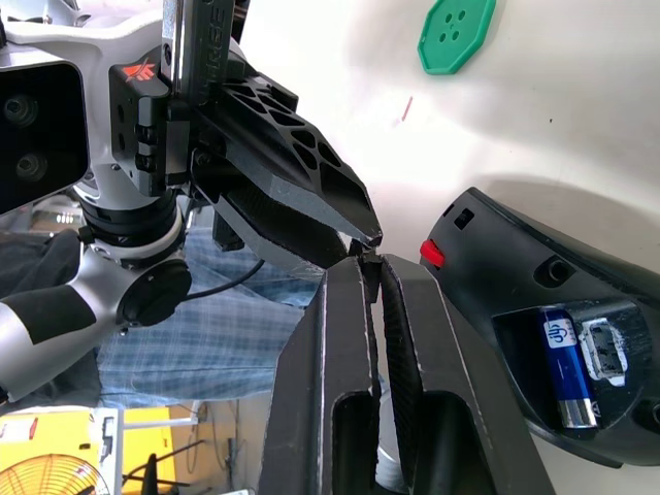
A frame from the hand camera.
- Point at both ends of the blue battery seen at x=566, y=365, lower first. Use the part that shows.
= x=582, y=428 and x=552, y=307
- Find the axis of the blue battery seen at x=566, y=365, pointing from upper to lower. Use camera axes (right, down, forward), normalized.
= (0.06, 0.94, -0.35)
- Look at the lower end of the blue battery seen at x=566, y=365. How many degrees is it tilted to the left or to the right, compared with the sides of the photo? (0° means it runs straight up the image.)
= 14° to the right.
